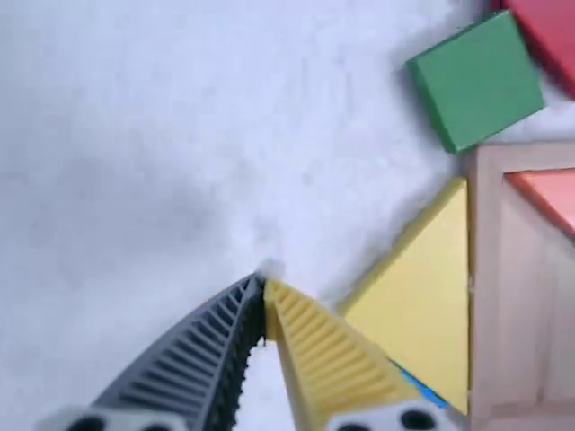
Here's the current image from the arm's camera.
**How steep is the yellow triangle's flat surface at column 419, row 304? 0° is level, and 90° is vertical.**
4°

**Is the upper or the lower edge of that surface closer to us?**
upper

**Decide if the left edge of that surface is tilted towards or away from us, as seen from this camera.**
towards

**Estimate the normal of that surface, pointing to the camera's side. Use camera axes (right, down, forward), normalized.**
x=0.09, y=0.19, z=-0.98

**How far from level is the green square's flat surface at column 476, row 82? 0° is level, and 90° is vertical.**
2°

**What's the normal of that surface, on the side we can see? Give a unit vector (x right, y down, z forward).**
x=0.04, y=0.20, z=-0.98

